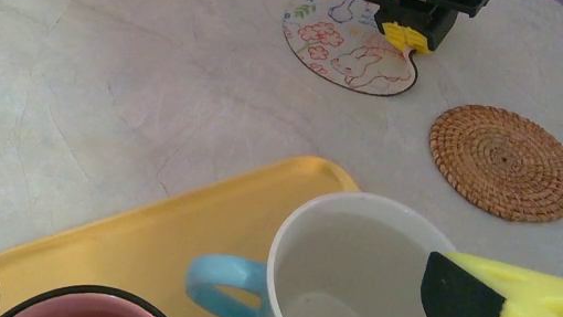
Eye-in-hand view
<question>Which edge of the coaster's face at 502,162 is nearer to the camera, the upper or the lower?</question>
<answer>lower</answer>
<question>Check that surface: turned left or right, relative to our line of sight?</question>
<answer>right</answer>
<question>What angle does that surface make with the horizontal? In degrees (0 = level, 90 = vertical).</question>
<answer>0°</answer>
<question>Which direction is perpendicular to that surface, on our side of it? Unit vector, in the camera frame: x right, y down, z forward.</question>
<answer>[0.15, -0.56, -0.82]</answer>
